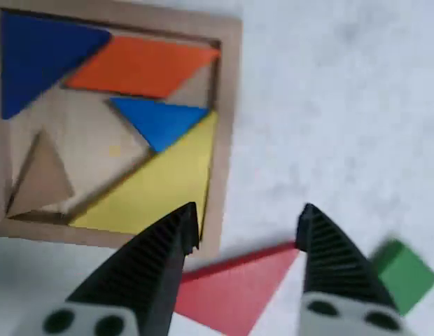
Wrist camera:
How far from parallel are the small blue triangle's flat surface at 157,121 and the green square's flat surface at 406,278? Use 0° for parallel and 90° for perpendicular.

3 degrees

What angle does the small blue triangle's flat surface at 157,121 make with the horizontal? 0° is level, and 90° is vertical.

5 degrees

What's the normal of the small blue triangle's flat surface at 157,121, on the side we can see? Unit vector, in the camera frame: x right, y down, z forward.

[0.11, 0.15, -0.98]

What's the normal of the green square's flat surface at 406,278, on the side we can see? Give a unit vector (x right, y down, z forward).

[0.10, 0.19, -0.98]

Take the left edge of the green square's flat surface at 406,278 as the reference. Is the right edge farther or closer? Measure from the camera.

farther

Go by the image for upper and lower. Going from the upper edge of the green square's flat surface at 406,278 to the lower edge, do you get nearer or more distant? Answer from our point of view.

more distant

